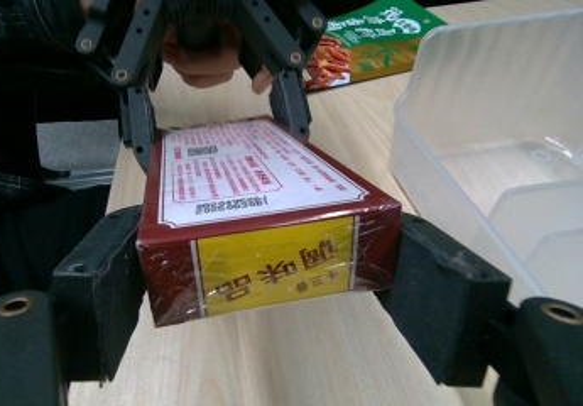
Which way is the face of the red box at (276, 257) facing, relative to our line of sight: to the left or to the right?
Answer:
to the right
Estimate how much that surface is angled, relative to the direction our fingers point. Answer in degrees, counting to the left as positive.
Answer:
-8
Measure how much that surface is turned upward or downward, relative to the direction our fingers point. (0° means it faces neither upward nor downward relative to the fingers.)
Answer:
3 degrees downward
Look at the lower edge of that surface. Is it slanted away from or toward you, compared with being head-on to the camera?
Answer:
away from me
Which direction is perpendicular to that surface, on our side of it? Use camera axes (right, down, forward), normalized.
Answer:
x=0.31, y=0.35, z=-0.88
